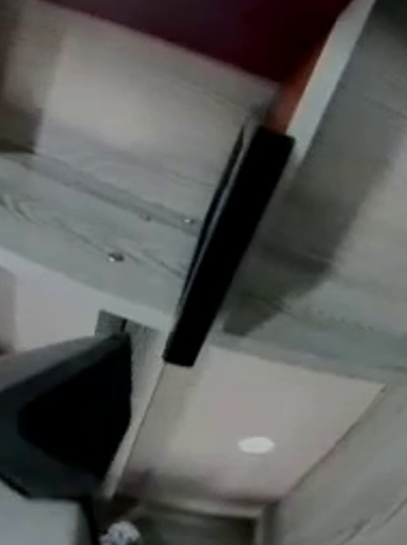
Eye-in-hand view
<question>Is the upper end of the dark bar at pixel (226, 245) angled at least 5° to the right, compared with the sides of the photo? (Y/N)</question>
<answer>Y</answer>
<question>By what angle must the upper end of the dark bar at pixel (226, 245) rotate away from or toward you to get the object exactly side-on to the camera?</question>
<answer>turn it 30° away from me</answer>
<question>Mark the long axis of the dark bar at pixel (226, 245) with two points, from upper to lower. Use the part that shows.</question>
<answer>(275, 130) and (175, 366)</answer>
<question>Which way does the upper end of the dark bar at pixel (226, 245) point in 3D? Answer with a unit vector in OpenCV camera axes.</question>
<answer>[0.32, -0.79, -0.53]</answer>
